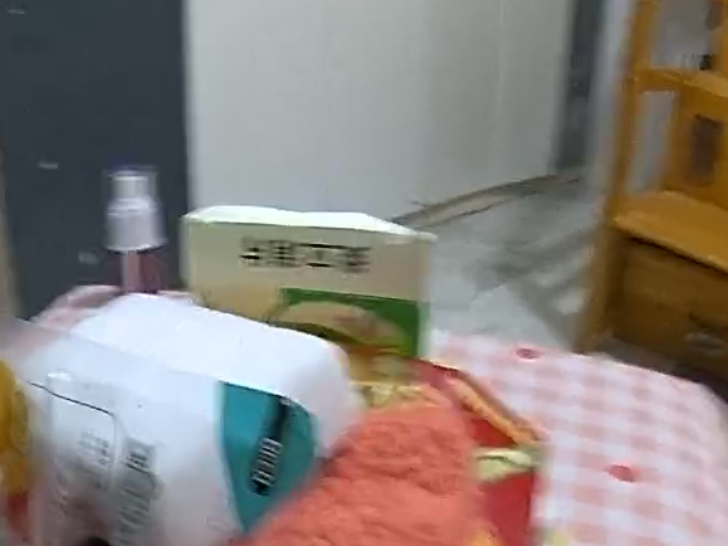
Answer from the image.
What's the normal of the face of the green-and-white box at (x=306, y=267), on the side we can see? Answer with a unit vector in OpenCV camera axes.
x=-0.12, y=0.17, z=-0.98
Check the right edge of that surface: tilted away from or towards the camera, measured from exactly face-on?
Towards
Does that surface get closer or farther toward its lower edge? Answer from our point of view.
Farther
